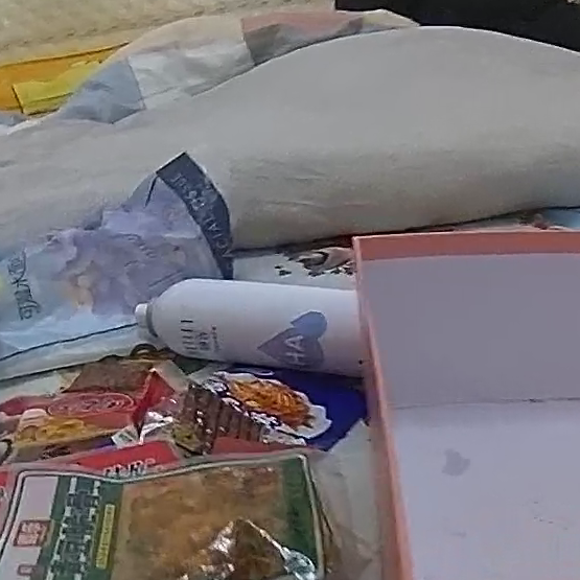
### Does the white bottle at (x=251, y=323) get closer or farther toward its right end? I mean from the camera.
Closer

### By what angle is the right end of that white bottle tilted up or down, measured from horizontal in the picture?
Down by 6°

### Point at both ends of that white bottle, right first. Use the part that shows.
(x=367, y=336) and (x=136, y=314)

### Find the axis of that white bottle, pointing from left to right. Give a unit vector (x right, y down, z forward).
[0.93, 0.07, -0.37]

